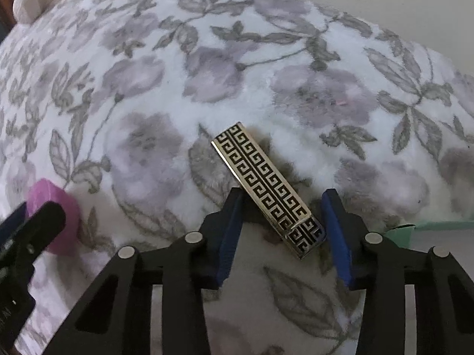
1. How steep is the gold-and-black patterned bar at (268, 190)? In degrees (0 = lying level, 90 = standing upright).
3°
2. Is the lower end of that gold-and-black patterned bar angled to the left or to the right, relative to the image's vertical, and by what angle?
To the right by 38°
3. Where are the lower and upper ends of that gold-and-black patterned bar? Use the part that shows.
(315, 247) and (223, 131)
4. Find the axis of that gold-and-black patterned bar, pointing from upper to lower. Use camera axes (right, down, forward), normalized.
x=0.57, y=0.79, z=-0.23
